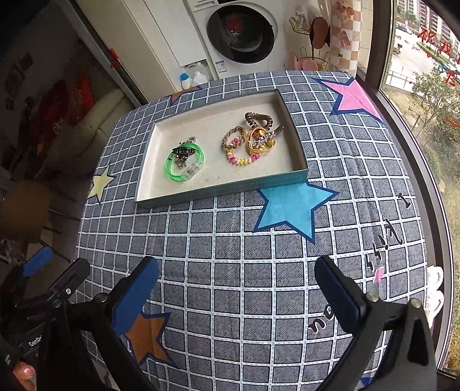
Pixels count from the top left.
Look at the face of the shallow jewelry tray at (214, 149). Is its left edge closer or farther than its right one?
Farther.

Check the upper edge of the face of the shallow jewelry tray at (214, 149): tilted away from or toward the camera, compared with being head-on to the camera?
Away.

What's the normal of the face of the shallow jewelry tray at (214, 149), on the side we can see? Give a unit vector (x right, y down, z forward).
(-0.27, -0.41, -0.87)

